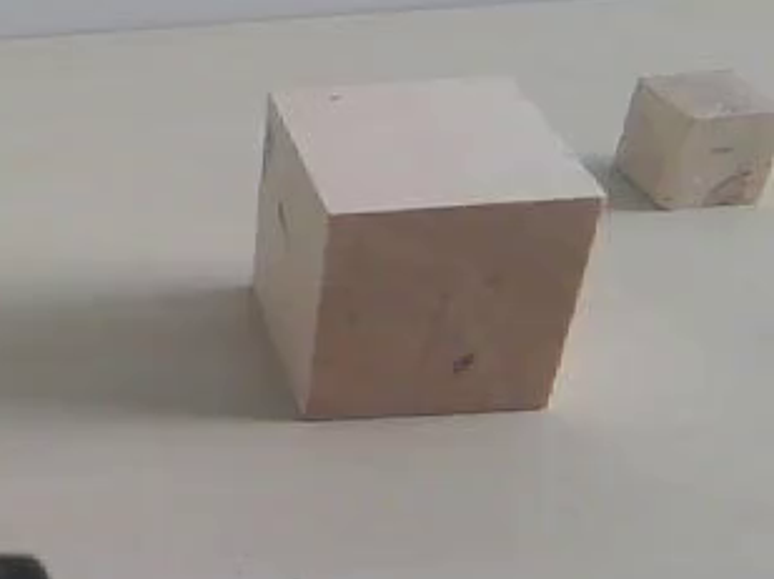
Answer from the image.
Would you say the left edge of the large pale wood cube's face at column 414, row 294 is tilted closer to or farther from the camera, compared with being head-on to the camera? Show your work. Normal (right, down, forward): x=0.28, y=0.59, z=-0.76
Result: Closer to the camera.
